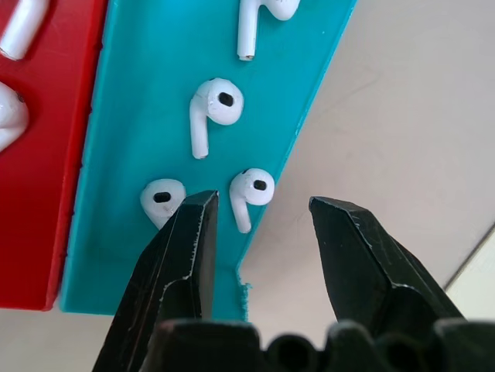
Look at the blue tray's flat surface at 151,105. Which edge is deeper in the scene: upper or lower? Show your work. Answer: Normal (right, down, forward): (0.35, 0.44, -0.83)
Result: lower
